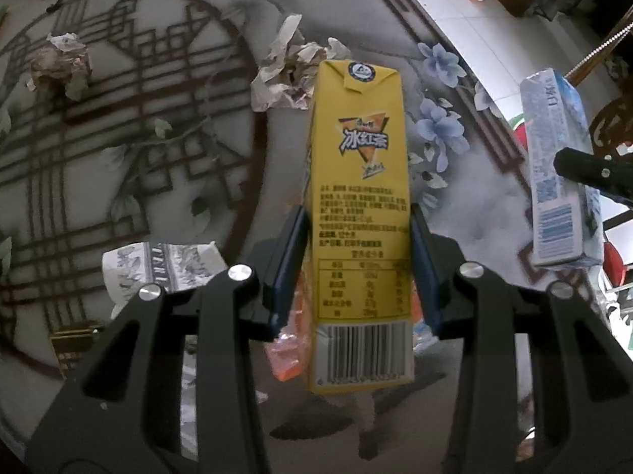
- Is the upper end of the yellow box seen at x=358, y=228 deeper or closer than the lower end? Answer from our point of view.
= deeper
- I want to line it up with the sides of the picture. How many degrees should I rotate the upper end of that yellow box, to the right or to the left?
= turn it to the right by 2 degrees
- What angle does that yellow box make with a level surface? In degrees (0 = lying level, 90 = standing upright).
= 6 degrees
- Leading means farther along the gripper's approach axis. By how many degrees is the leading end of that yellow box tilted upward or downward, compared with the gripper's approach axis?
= upward by 51 degrees
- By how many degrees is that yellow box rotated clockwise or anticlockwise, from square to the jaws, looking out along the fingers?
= anticlockwise by 2 degrees
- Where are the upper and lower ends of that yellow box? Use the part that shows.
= x=353, y=60 and x=363, y=393
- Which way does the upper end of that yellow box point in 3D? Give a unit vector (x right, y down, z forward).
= [0.00, -1.00, 0.08]
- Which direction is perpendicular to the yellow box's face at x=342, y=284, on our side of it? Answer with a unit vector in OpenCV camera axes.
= [0.14, -0.08, -0.99]
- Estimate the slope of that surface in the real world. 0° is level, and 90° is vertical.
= 6 degrees
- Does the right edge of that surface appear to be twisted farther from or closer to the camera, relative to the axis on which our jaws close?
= farther from the camera
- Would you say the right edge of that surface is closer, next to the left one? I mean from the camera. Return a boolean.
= false
